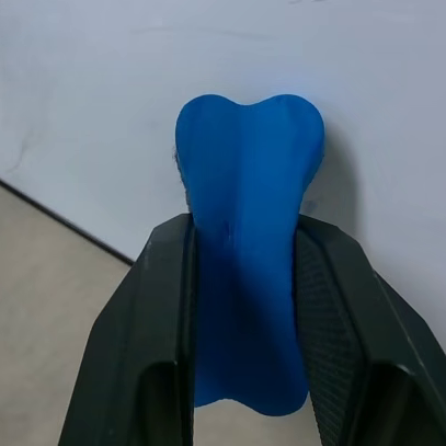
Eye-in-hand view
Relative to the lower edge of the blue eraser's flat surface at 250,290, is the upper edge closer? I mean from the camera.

yes

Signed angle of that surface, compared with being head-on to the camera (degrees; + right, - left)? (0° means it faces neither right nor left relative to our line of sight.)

-4

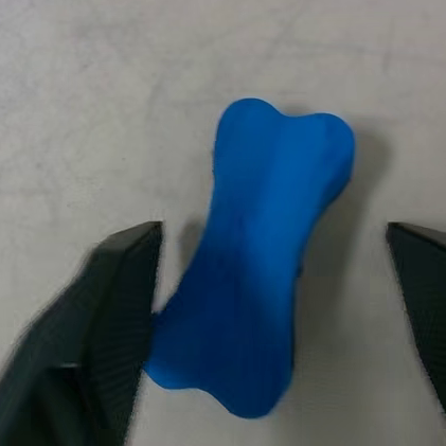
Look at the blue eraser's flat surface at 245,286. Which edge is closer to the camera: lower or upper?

the lower edge

